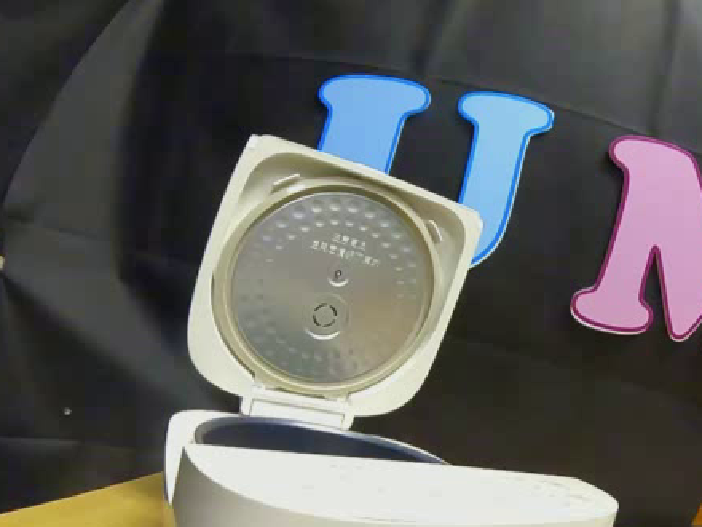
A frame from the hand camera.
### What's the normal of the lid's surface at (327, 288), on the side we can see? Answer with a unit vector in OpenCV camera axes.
[0.22, 0.12, -0.97]

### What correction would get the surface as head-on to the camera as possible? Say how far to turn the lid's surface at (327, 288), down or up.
turn it up by 10°

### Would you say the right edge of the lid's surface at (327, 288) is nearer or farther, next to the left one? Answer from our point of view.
farther

